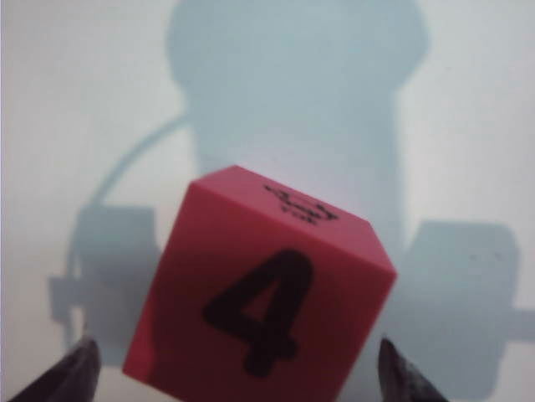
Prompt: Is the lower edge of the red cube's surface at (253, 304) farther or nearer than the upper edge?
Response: farther

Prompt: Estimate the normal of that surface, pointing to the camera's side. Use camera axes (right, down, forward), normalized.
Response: x=-0.14, y=0.14, z=-0.98

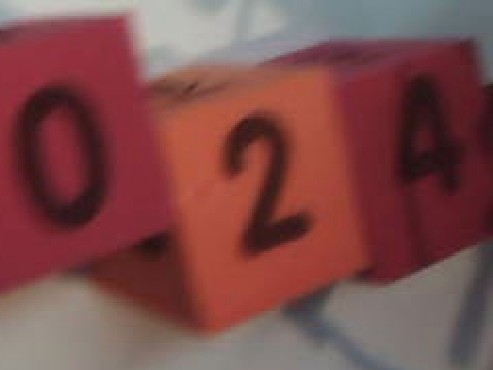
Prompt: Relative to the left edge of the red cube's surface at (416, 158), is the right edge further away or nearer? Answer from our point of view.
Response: further away

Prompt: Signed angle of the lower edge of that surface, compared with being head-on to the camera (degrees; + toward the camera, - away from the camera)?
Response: -5

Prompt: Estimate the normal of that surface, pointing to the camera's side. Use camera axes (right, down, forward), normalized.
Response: x=0.63, y=0.09, z=-0.77

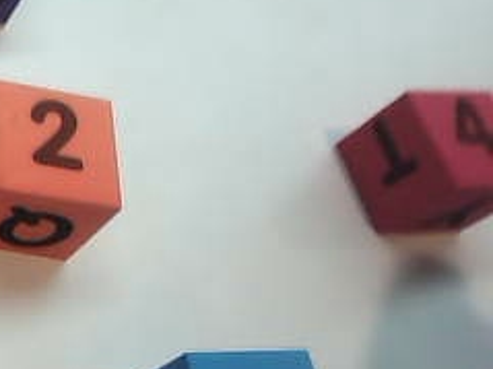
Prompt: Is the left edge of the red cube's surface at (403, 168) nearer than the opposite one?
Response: no

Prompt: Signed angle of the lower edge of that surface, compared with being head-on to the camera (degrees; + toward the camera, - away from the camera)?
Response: -1

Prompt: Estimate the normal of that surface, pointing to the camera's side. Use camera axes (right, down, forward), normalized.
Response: x=-0.77, y=0.01, z=-0.64

